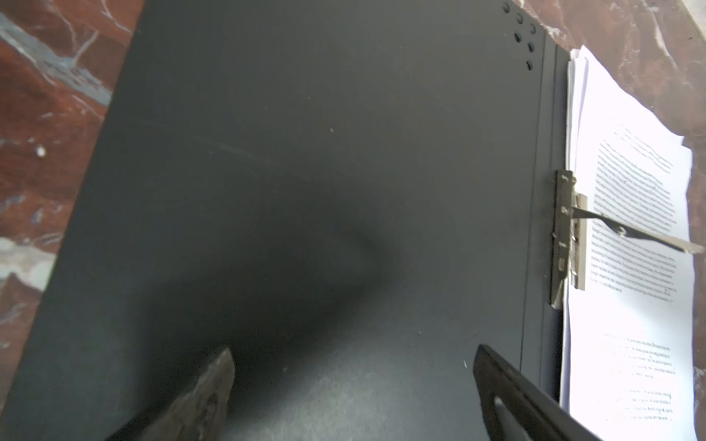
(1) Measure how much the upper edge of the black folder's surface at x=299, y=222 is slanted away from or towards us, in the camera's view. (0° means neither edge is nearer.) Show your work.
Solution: Normal (right, down, forward): (0.39, -0.08, -0.92)
Result: 4° away
